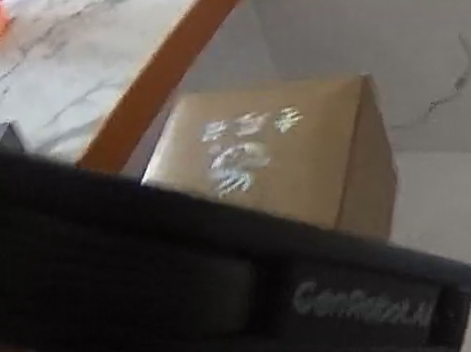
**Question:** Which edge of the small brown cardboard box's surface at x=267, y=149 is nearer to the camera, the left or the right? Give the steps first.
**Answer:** Normal (right, down, forward): x=-0.36, y=-0.63, z=-0.69
Result: right

